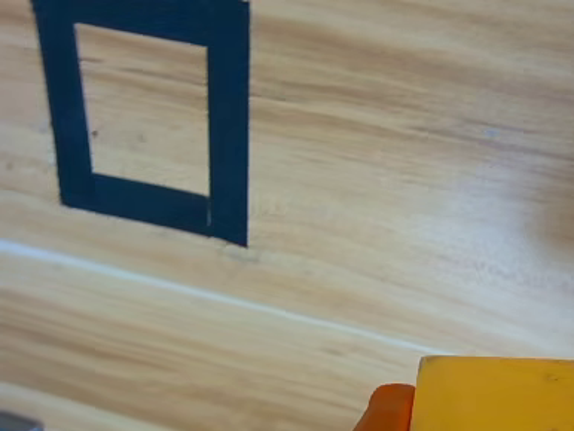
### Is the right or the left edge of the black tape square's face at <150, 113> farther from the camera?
Left

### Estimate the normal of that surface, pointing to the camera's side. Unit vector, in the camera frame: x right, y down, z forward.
x=-0.48, y=0.19, z=-0.86

